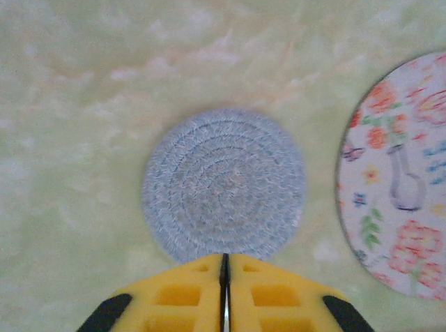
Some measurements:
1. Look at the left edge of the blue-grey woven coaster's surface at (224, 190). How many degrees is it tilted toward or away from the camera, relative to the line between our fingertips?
toward by 9 degrees
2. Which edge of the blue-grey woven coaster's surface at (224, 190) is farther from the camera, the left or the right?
right
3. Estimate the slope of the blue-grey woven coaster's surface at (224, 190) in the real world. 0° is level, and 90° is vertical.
1 degree
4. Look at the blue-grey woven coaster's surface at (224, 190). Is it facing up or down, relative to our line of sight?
down
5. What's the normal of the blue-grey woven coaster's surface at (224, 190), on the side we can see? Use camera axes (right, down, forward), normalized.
(0.14, 0.13, -0.98)
